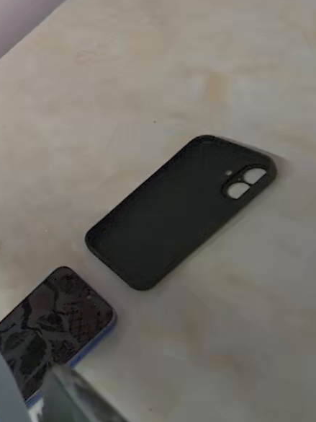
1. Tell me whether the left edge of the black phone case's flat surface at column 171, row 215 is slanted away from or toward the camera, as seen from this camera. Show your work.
Normal (right, down, forward): (-0.25, -0.58, -0.78)
Result: away
